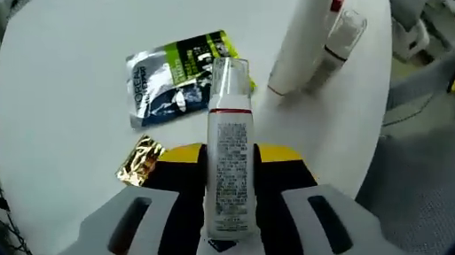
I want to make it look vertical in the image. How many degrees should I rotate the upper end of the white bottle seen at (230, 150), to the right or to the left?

0°

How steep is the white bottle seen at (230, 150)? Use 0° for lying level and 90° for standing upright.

1°

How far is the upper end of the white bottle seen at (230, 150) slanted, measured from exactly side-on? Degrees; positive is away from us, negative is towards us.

15

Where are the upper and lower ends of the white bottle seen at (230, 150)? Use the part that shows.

(229, 57) and (231, 239)

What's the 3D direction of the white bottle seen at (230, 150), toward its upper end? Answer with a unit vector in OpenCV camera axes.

[-0.01, -0.95, 0.31]

